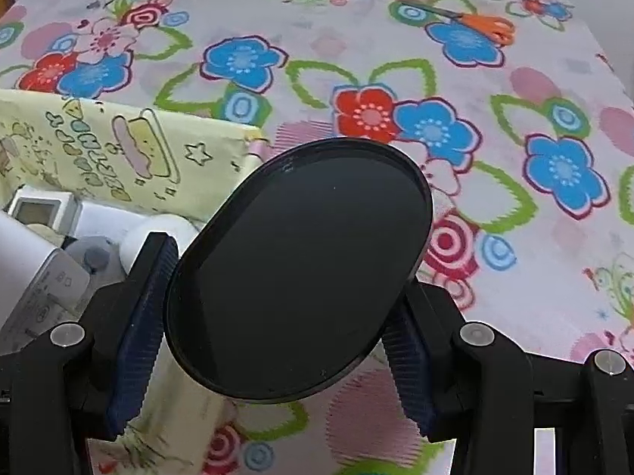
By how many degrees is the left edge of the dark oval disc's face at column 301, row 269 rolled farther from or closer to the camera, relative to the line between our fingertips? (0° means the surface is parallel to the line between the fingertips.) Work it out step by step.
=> Normal (right, down, forward): [-0.23, -0.58, -0.78]
Line between the fingertips: [0.99, -0.01, 0.10]
Result: farther by 18 degrees
